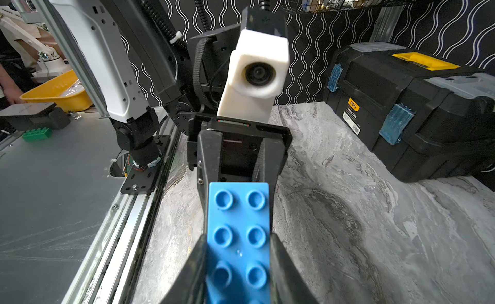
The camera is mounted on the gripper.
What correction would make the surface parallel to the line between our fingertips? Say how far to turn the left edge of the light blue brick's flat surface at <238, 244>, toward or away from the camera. turn it away from the camera by 4 deg
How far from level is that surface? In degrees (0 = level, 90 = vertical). 31 deg
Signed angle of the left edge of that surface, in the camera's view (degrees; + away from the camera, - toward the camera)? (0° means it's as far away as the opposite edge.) -4
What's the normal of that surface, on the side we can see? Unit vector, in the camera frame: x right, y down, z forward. x=0.11, y=-0.31, z=-0.94
